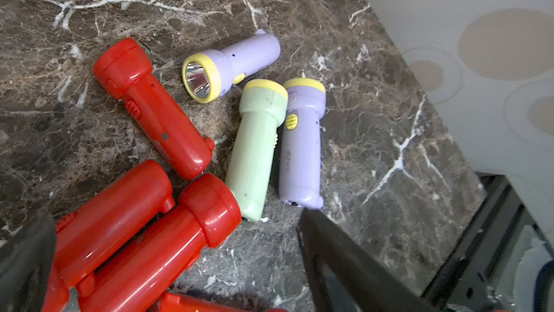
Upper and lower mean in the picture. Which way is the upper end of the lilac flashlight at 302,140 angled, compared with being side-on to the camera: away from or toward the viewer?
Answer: away
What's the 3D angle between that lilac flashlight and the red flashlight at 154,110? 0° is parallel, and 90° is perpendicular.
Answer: 59°
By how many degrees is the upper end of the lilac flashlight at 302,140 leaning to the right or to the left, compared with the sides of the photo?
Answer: 4° right
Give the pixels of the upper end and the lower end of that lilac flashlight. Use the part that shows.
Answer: 306,78 and 297,207
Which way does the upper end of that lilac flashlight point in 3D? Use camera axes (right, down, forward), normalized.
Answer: (0.15, -0.96, 0.23)
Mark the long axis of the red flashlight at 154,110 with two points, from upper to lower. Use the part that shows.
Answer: 108,49 and 201,172
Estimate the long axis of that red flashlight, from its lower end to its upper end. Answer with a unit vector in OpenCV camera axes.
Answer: (-0.55, -0.72, -0.41)
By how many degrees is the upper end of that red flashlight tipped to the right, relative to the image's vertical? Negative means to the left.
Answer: -37
